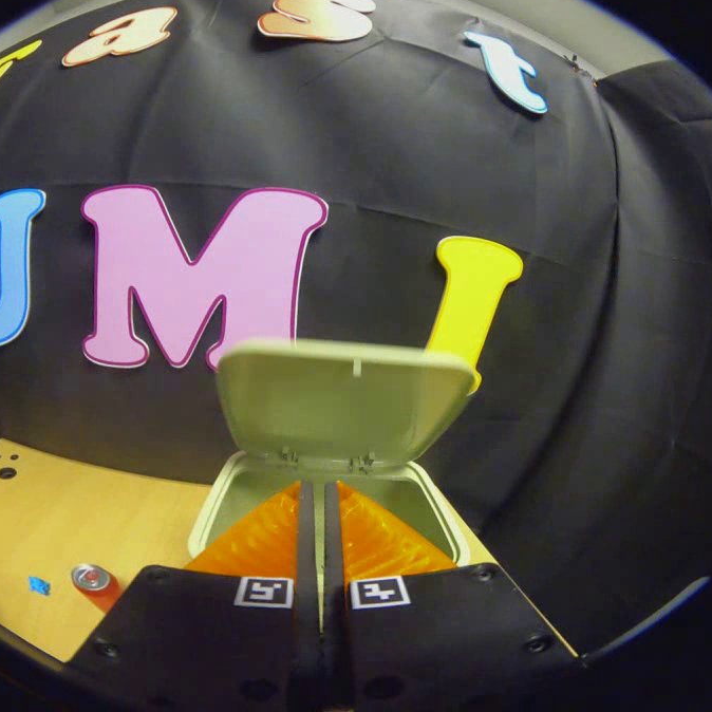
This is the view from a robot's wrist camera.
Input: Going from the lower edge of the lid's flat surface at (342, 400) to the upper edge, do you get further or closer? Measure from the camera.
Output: Closer
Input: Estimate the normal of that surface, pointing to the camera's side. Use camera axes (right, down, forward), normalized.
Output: (0.05, 0.71, -0.71)
